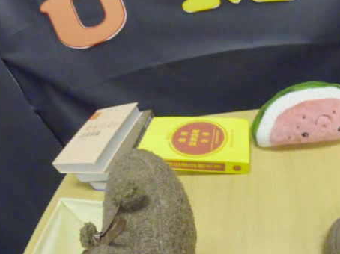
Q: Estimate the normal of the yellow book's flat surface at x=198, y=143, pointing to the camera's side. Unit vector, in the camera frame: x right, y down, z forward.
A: [-0.16, -0.78, -0.61]
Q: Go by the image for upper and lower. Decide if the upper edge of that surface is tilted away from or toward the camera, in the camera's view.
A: Away from the camera.
